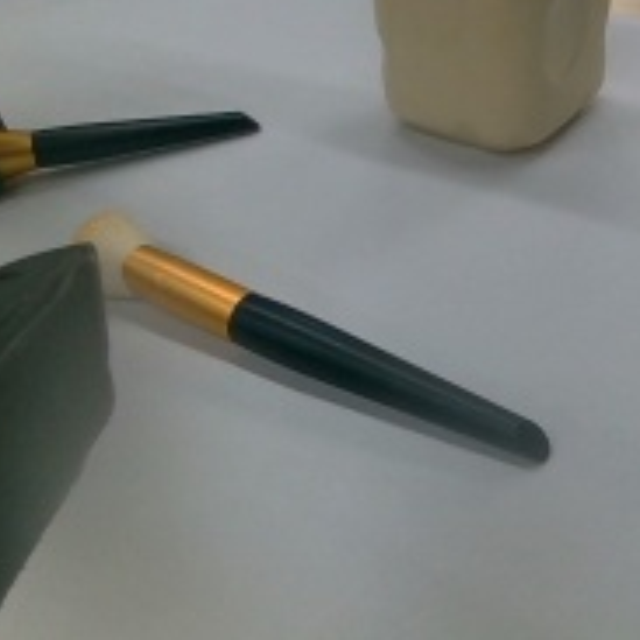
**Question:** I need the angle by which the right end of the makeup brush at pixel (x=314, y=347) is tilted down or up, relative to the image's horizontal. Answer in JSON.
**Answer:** {"direction": "down", "degrees": 23}

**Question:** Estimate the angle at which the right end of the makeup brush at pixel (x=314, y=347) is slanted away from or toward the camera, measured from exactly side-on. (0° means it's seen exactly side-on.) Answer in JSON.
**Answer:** {"direction": "toward", "degrees": 29}

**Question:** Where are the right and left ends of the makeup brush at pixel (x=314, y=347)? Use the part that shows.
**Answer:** (x=550, y=449) and (x=73, y=242)

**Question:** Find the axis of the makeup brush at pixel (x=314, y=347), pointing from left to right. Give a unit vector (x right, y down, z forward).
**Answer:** (0.83, 0.35, -0.44)

